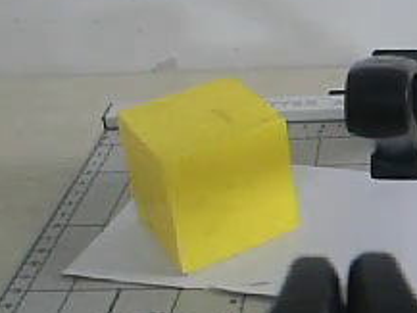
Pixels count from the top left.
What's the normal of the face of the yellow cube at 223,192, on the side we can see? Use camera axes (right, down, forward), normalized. x=0.39, y=0.40, z=-0.83
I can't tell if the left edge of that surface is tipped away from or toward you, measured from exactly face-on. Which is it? toward
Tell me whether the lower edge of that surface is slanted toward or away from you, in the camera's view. away
